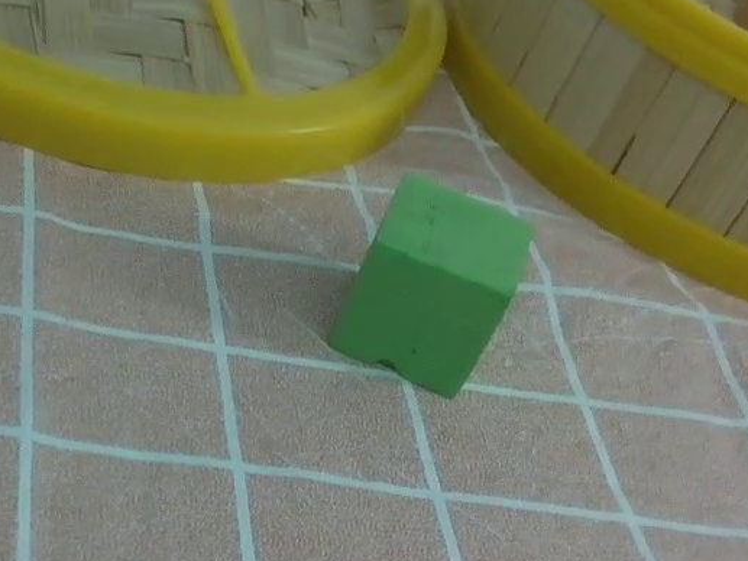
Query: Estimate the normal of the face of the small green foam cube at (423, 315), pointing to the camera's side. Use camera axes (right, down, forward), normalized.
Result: (-0.19, 0.46, -0.87)
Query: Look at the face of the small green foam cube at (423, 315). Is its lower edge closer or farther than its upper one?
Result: Farther
